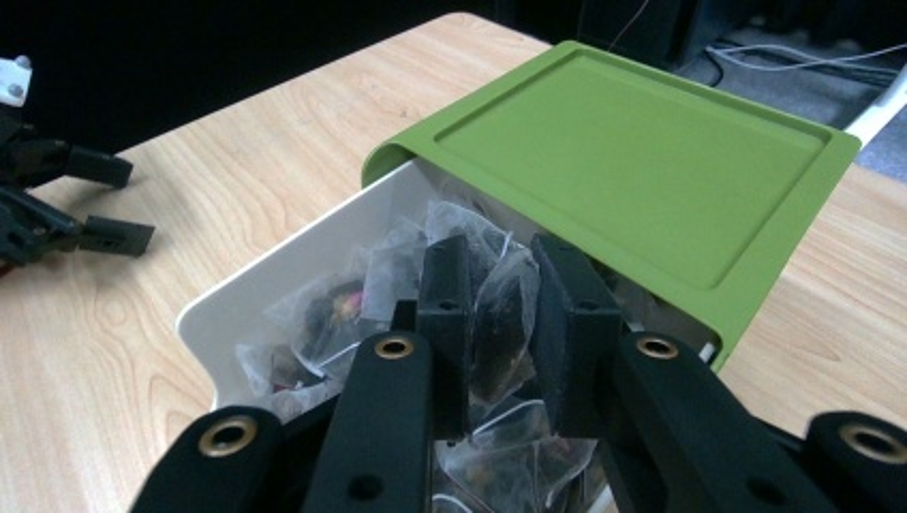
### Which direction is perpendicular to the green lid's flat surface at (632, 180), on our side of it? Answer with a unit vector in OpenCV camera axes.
x=-0.04, y=-0.68, z=-0.73

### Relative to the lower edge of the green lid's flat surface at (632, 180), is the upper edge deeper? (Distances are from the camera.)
yes

